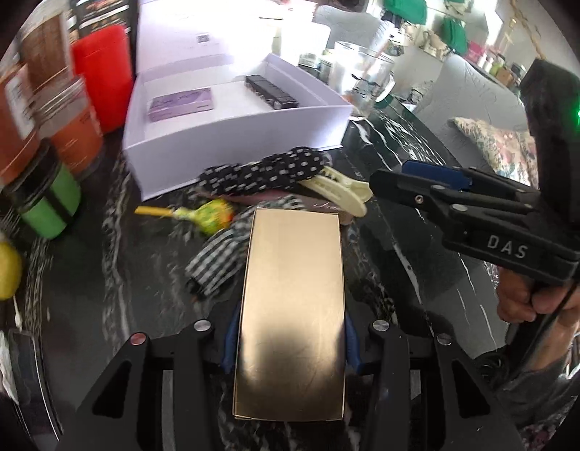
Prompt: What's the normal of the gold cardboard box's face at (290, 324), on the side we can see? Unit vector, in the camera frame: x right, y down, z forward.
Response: x=0.09, y=-0.52, z=-0.85

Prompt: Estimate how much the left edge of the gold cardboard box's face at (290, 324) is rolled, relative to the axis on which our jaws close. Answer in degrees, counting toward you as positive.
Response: 4

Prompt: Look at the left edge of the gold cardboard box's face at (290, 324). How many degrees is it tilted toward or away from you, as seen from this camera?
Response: Toward me by 5°.

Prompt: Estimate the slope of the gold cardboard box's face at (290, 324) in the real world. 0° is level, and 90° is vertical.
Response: 4°.

